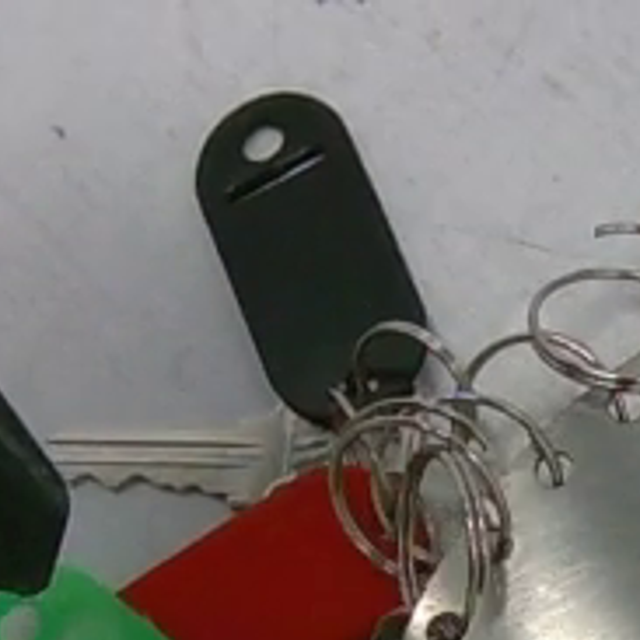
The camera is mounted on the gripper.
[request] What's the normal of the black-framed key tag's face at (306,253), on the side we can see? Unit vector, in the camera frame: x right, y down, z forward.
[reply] x=-0.32, y=-0.40, z=-0.86
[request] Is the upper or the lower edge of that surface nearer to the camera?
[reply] Lower
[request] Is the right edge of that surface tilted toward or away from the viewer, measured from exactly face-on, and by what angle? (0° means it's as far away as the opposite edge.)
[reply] Toward by 21 degrees
